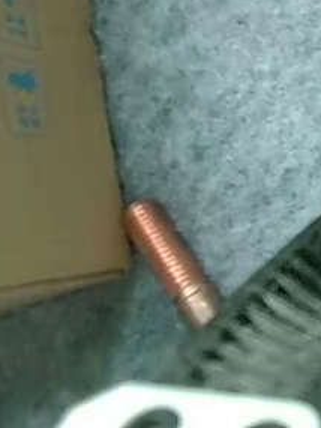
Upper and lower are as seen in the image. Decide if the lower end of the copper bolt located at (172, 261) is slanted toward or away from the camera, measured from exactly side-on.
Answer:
Toward the camera
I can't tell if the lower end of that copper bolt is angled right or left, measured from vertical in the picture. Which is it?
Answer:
Right
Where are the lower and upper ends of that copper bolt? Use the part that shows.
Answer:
(210, 319) and (135, 202)
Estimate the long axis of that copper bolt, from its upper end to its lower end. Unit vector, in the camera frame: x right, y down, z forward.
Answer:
[0.48, 0.77, -0.43]
